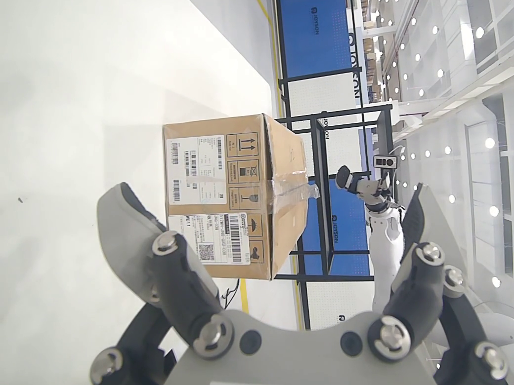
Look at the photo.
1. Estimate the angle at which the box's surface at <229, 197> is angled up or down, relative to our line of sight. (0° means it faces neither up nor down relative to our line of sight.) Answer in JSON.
{"direction": "down", "degrees": 7}
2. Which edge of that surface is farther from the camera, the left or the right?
The left edge.
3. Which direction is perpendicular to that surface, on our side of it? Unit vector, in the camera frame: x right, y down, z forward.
[-0.35, 0.09, -0.93]
